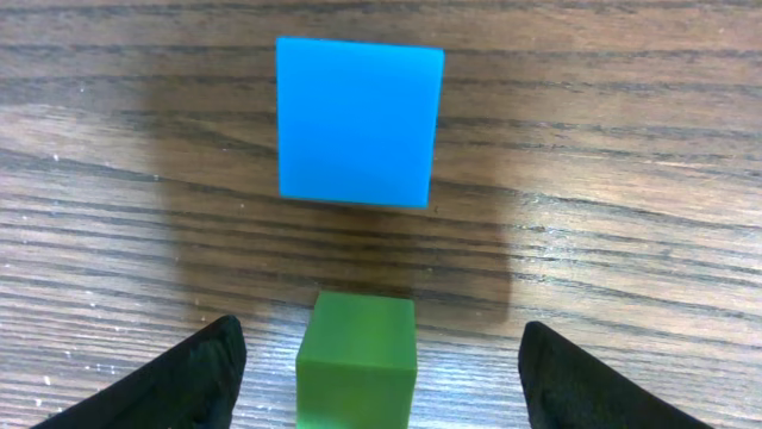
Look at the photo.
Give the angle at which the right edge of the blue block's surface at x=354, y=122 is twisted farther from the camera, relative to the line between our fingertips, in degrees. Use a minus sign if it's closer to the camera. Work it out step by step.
Normal (right, down, forward): [-0.03, 0.33, -0.94]
Line between the fingertips: [1.00, 0.02, 0.00]
Result: -1

